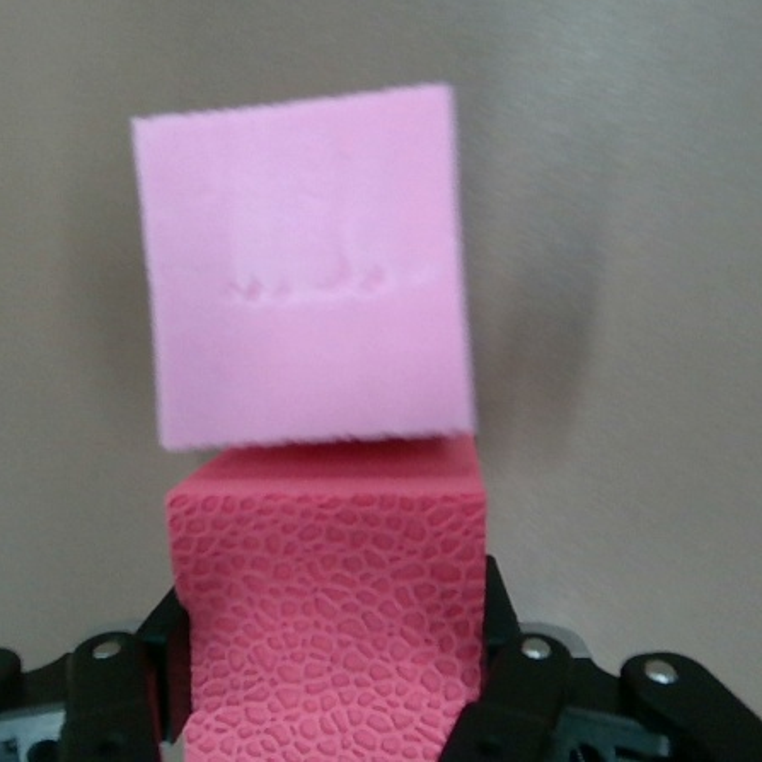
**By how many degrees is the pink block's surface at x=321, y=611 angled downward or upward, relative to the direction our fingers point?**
1° downward

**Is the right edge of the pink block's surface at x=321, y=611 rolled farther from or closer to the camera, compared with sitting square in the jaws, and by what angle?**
4° closer to the camera

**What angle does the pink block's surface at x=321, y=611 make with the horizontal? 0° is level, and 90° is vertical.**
1°

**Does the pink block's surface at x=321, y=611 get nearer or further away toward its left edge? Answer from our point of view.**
further away

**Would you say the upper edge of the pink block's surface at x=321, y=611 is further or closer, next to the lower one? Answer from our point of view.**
closer

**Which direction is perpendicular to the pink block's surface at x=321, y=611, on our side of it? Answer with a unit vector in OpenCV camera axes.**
x=-0.08, y=0.13, z=-0.99

